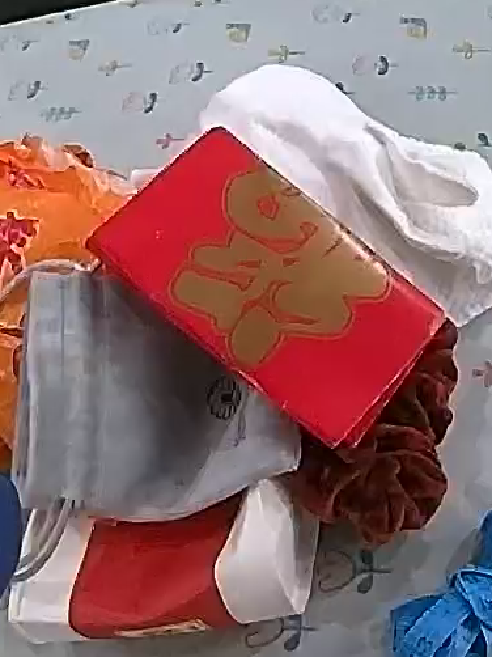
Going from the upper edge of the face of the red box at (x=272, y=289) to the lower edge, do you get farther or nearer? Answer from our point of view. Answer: nearer
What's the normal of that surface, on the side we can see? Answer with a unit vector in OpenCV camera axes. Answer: [0.09, -0.22, -0.97]
